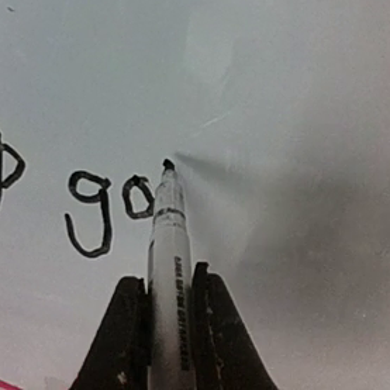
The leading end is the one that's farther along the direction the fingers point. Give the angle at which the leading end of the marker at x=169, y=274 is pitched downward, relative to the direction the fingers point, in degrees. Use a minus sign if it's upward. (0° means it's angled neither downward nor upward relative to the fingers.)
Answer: 13
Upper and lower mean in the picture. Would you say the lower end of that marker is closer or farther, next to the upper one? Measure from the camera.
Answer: closer
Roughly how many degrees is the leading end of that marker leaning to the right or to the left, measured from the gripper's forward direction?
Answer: 0°
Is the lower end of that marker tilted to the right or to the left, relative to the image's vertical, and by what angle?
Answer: 1° to the right
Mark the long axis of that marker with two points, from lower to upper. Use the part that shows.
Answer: x=171, y=389 and x=168, y=159
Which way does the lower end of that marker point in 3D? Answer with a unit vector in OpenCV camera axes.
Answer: x=0.06, y=0.50, z=-0.87
